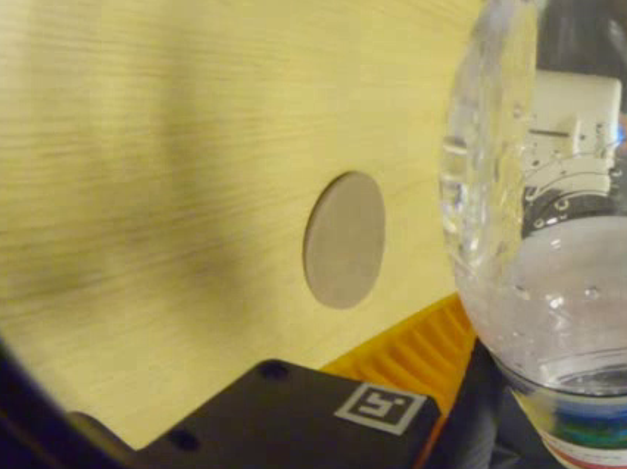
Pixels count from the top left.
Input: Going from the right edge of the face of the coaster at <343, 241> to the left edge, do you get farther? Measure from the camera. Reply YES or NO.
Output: NO
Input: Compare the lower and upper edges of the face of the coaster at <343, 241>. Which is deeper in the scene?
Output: The lower edge.
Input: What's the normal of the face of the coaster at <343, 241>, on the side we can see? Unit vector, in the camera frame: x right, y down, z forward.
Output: [0.77, 0.22, -0.60]
